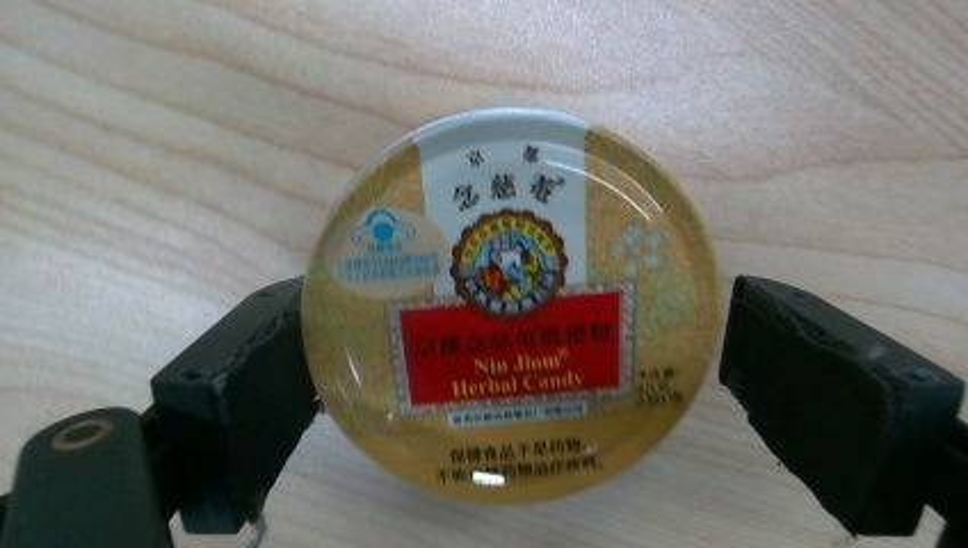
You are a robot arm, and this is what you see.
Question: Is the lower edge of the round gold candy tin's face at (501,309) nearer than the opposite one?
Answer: no

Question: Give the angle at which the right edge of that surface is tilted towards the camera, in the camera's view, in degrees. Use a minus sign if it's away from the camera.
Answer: -5

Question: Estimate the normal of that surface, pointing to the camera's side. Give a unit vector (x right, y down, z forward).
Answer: [0.05, 0.30, -0.95]

